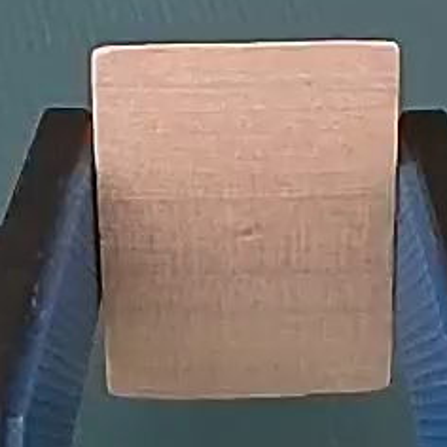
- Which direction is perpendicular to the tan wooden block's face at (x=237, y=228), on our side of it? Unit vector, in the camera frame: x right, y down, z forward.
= (-0.03, 0.38, -0.92)
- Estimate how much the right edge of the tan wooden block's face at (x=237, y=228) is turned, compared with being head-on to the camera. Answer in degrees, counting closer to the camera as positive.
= 1
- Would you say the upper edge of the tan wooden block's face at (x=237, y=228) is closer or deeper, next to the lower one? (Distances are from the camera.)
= closer
